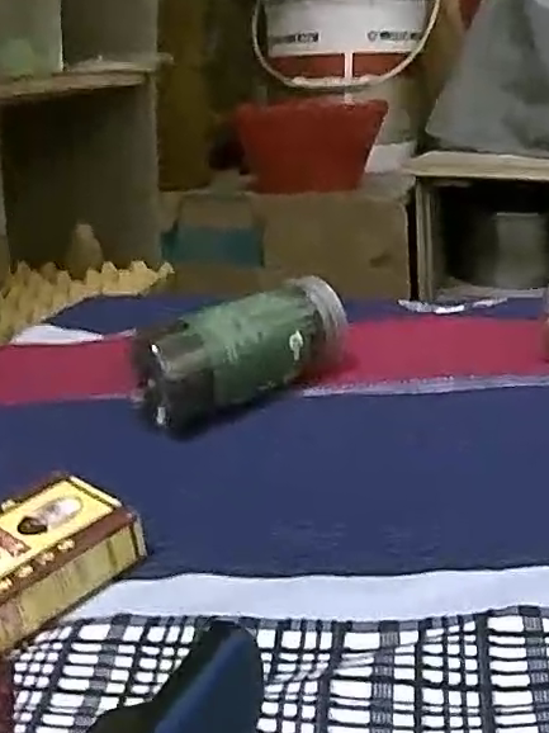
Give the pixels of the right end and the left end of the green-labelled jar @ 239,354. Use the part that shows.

344,311 and 135,399

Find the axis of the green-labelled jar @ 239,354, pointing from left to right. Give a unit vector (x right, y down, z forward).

(0.78, -0.33, 0.53)

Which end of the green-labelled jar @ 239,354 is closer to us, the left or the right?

The left end

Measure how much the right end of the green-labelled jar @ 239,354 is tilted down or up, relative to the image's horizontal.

Up by 23 degrees

